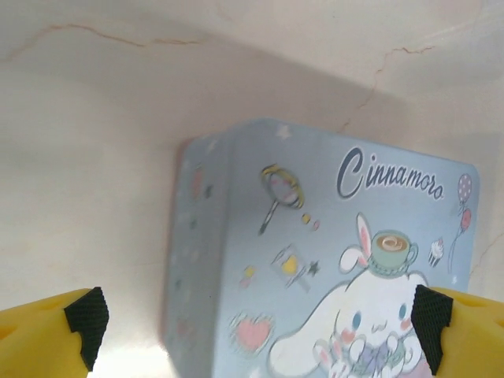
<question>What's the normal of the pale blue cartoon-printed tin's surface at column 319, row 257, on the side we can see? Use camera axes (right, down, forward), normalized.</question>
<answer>x=0.50, y=0.08, z=-0.86</answer>
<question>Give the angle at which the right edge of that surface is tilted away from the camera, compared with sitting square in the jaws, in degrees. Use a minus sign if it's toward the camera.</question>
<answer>31</answer>
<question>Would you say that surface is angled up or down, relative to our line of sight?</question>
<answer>down</answer>
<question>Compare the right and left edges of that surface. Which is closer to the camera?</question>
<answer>left</answer>
